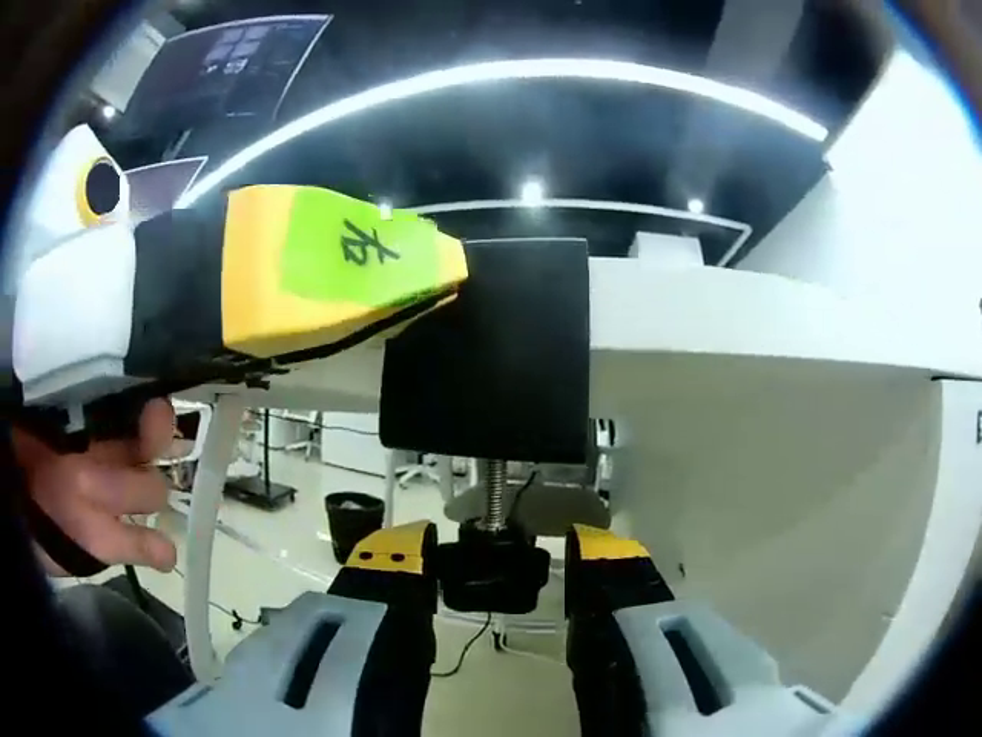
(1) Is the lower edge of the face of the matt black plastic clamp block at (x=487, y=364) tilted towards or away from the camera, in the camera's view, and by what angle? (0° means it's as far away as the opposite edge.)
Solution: Towards by 8 deg
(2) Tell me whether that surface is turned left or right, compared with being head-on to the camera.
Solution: Left
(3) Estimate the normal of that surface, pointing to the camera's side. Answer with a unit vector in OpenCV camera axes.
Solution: [-0.17, -0.13, -0.98]
